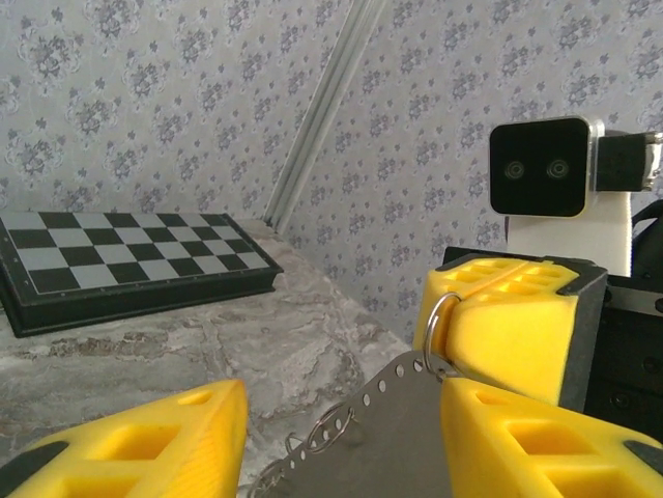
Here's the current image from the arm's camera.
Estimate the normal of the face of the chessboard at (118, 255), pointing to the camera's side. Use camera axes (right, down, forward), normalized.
[0.42, -0.82, -0.40]

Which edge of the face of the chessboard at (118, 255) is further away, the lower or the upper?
upper

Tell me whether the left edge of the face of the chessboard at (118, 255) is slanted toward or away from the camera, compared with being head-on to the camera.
toward

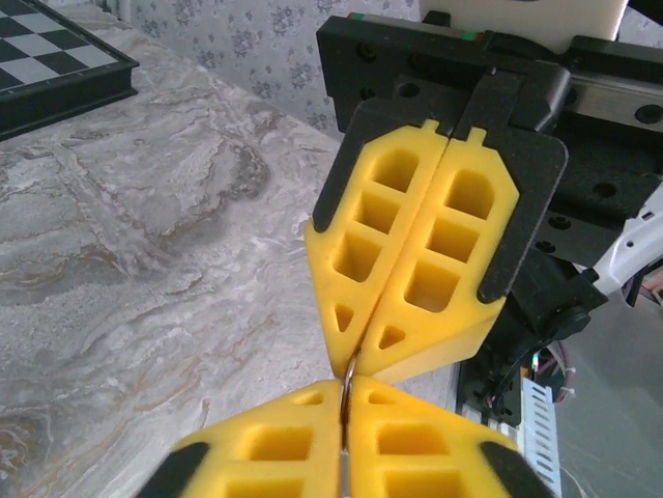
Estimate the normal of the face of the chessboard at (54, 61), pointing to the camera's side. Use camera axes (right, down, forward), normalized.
[0.36, -0.65, -0.67]

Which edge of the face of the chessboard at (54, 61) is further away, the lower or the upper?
upper

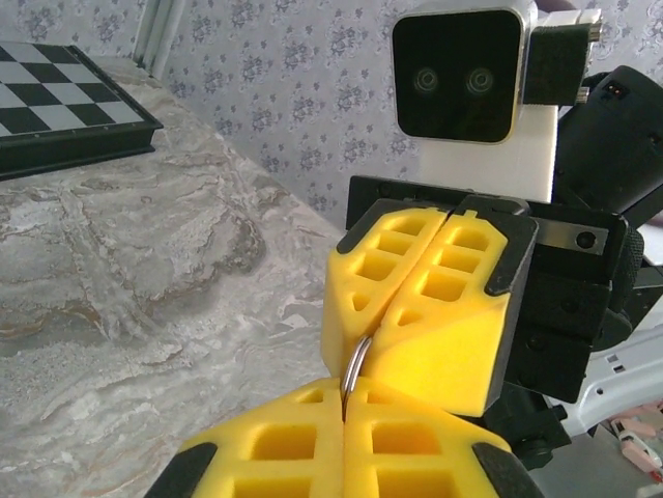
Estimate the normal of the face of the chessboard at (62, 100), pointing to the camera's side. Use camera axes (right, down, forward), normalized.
[0.52, -0.66, -0.54]

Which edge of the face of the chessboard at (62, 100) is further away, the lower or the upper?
upper

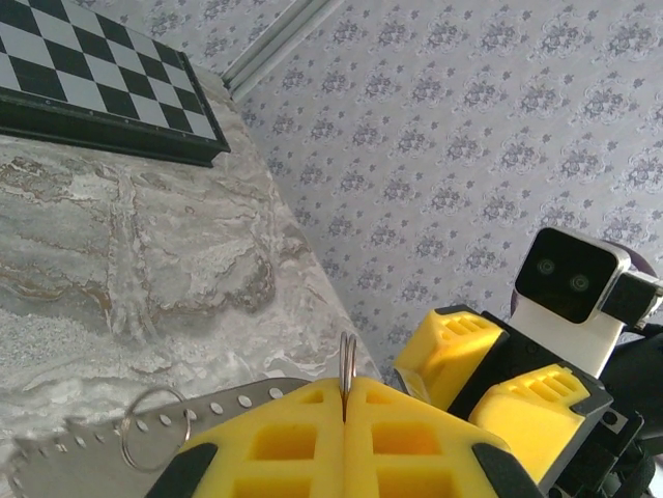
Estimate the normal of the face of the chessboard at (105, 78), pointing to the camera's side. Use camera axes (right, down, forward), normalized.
[0.76, -0.47, -0.44]

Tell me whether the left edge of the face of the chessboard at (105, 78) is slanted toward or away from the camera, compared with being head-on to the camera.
toward

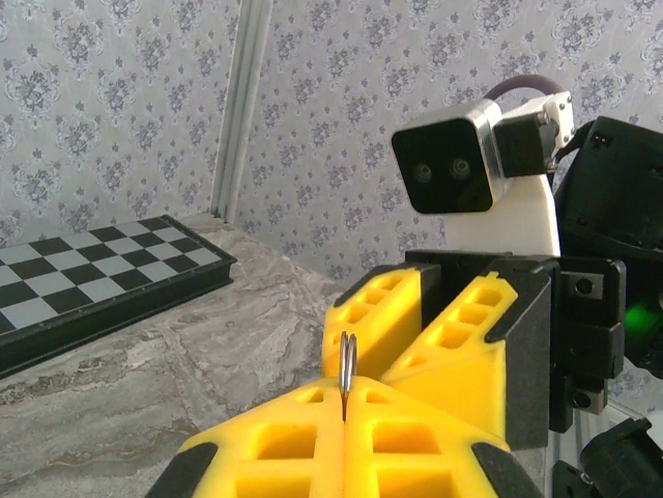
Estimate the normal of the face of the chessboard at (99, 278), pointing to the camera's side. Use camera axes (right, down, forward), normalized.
[0.26, -0.86, -0.43]

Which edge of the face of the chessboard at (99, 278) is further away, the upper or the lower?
upper

